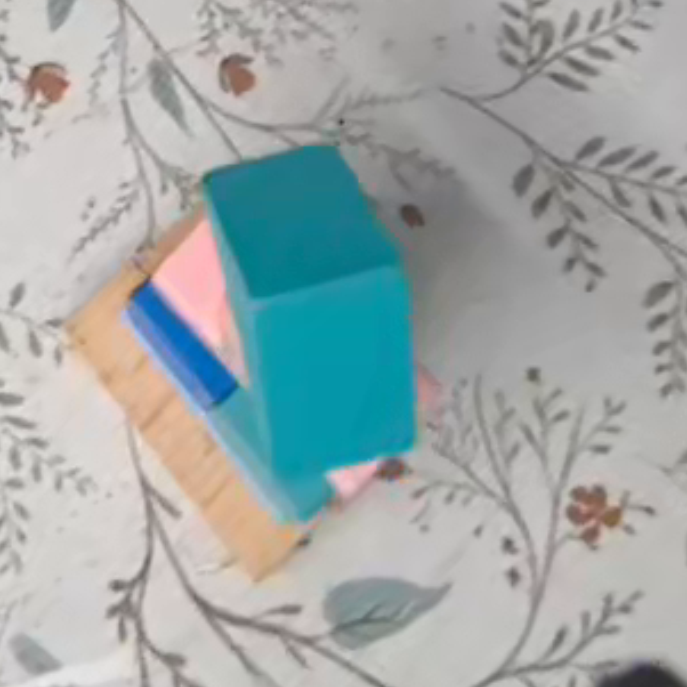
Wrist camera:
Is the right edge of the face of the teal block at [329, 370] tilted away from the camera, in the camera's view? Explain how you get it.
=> Normal (right, down, forward): (0.32, 0.56, -0.76)
Result: yes
